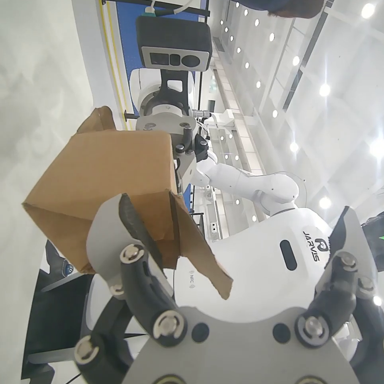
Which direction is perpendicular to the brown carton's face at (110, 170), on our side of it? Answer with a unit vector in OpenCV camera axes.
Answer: (-0.04, -0.73, -0.68)
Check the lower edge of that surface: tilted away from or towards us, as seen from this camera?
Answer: towards
